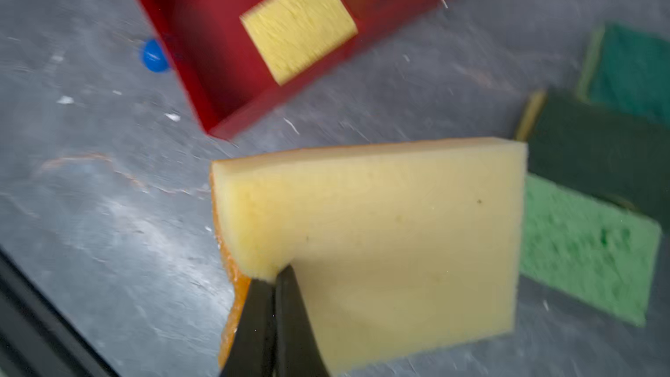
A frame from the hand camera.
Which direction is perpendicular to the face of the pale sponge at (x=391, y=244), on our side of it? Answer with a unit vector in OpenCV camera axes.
x=0.37, y=0.27, z=-0.89
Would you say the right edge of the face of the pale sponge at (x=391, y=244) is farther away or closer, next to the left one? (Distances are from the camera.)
farther away
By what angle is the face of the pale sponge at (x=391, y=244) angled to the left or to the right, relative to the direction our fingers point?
11° right
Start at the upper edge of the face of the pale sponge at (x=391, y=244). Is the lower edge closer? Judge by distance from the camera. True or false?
false
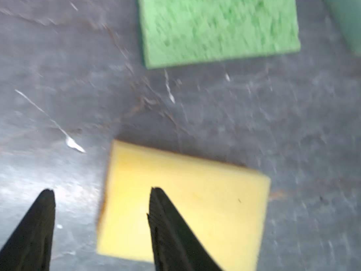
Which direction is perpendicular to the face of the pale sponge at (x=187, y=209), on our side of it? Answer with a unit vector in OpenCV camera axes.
x=0.34, y=0.22, z=-0.91
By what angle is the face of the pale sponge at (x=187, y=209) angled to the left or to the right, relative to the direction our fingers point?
2° right
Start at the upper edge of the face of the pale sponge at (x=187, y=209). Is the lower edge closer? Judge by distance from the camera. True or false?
false
